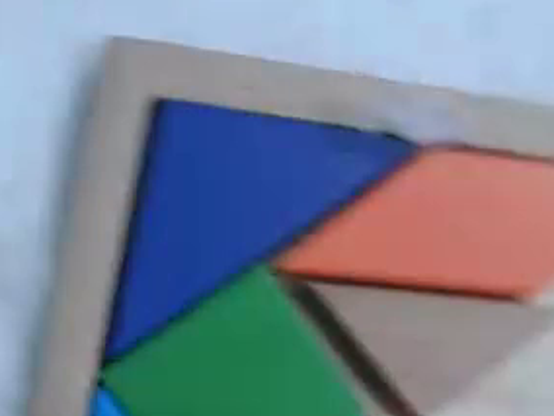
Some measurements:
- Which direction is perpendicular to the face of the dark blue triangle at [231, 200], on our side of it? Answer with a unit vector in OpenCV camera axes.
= x=0.11, y=-0.25, z=-0.96
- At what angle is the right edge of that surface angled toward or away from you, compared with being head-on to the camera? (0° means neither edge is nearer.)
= Away by 4 deg
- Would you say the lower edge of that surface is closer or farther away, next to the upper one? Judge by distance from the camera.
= Closer
